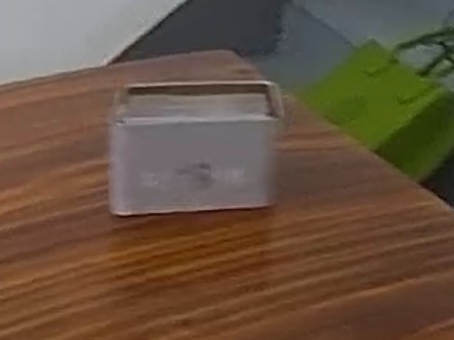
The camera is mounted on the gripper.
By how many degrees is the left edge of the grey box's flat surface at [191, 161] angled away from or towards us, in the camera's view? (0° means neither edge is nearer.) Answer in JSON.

{"direction": "towards", "degrees": 1}

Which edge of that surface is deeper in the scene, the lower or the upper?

lower

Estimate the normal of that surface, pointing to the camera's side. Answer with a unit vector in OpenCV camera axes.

[0.05, 0.31, -0.95]

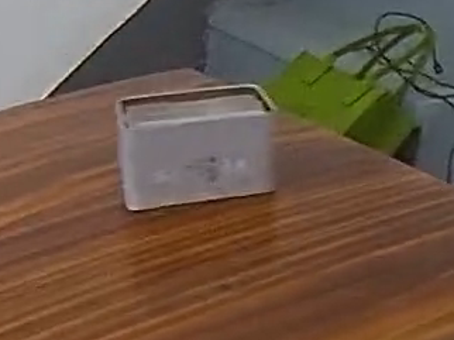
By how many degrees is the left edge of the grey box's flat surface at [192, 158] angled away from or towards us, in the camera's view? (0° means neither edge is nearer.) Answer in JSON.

{"direction": "towards", "degrees": 7}

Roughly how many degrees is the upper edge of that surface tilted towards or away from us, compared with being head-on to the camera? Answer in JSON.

{"direction": "towards", "degrees": 16}

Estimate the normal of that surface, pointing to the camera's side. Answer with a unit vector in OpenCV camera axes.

[0.16, 0.28, -0.95]

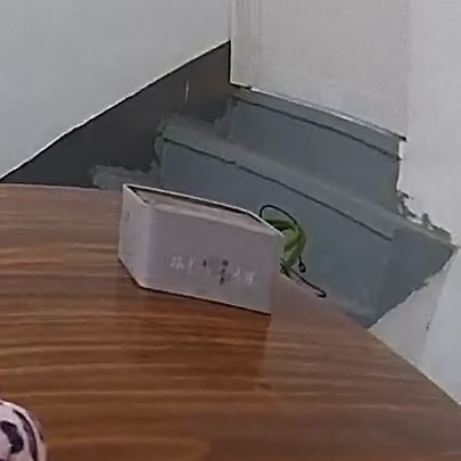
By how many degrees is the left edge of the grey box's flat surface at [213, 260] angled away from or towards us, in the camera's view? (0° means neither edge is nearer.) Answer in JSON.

{"direction": "towards", "degrees": 19}

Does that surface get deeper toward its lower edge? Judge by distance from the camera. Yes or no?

yes

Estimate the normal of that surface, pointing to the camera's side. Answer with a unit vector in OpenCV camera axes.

[0.34, 0.18, -0.92]

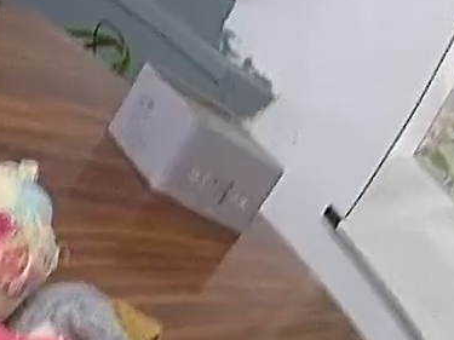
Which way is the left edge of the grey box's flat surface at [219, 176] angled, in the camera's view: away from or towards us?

towards

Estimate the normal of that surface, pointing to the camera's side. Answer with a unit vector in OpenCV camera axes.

[0.57, 0.47, -0.67]

